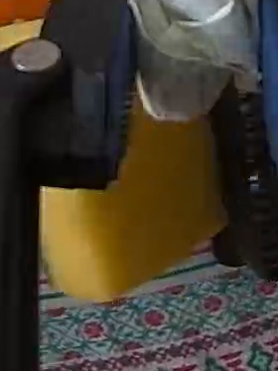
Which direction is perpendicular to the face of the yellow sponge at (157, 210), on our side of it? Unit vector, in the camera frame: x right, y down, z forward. [0.69, 0.12, -0.71]
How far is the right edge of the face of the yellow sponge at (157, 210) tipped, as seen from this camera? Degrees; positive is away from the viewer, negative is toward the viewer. 46
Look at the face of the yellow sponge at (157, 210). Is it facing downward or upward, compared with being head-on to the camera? down
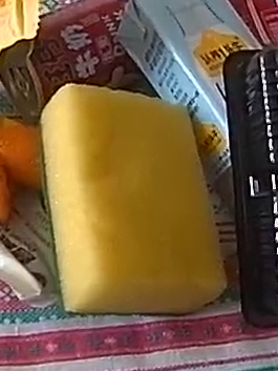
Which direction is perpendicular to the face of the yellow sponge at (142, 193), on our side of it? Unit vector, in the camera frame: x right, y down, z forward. [0.41, -0.40, -0.82]
